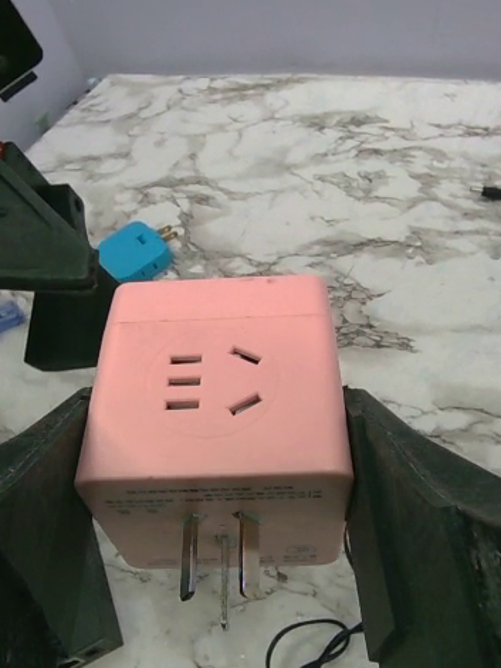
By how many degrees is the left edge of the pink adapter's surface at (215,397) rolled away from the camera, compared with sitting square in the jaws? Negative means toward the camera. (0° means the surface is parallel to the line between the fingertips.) 2
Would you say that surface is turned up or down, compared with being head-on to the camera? Up
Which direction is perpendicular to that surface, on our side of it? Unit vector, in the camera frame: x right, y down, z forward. x=-0.05, y=-0.64, z=-0.76
